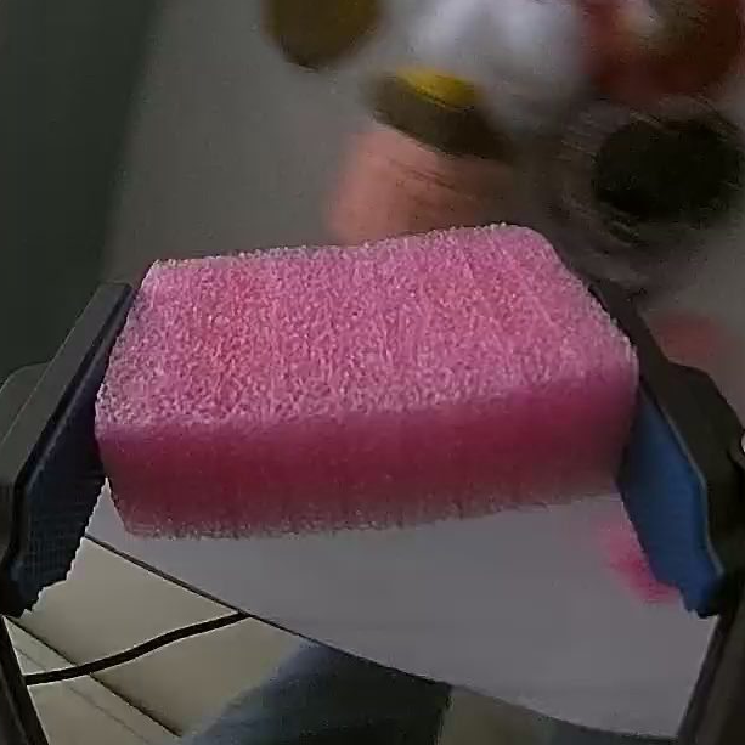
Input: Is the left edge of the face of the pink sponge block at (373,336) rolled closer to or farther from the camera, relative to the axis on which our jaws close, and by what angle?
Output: 3° farther from the camera.
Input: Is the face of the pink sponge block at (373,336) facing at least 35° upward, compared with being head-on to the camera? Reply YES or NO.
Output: YES
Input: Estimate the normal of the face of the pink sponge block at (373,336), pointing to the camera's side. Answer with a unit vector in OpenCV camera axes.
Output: [-0.04, -0.79, -0.62]
